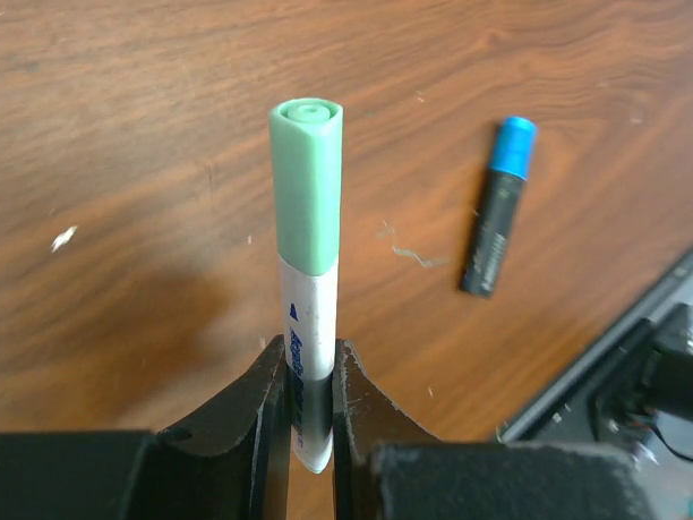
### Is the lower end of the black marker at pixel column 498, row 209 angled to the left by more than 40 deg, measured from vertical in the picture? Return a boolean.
False

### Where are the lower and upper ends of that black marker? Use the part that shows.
column 475, row 294 and column 523, row 117

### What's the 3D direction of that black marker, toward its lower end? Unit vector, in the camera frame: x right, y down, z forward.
x=-0.24, y=0.97, z=0.05

